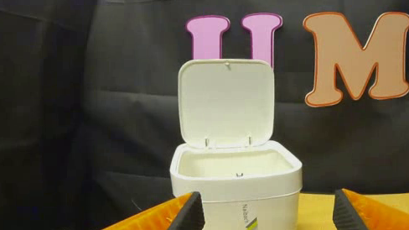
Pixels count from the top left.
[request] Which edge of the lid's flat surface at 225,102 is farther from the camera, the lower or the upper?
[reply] The lower edge
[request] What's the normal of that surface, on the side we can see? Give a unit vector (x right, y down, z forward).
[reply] (0.01, 0.29, -0.96)
